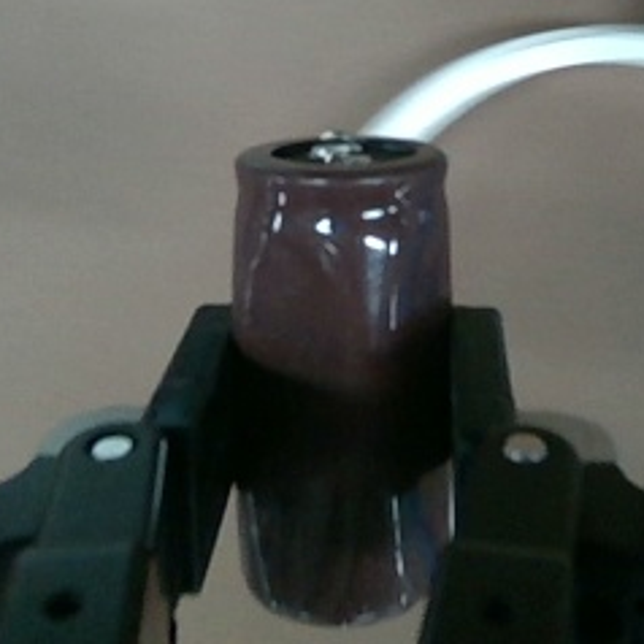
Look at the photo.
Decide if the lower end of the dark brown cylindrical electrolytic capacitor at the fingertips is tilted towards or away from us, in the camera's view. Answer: Away from us.
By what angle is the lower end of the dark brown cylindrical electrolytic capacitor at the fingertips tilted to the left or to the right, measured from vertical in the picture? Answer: 0°.
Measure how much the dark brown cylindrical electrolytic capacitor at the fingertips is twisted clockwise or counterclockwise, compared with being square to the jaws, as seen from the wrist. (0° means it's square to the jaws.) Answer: Clockwise by 1°.
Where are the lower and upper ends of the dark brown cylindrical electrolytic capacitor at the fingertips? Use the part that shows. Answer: (342, 623) and (343, 136)
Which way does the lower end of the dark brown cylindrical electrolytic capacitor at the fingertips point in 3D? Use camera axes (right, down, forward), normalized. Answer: (0.01, 0.96, 0.29)
